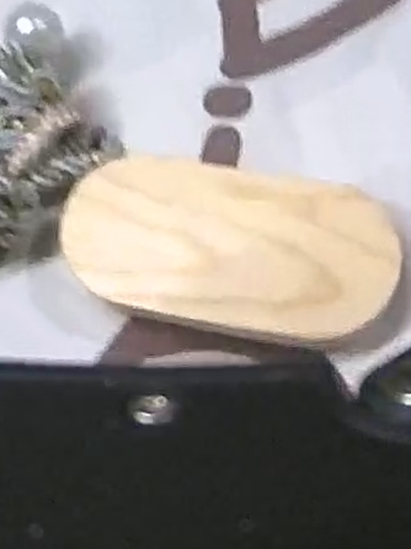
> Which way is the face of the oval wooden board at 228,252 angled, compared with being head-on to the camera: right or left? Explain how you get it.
Normal (right, down, forward): [-0.16, -0.19, -0.97]
Result: Left.
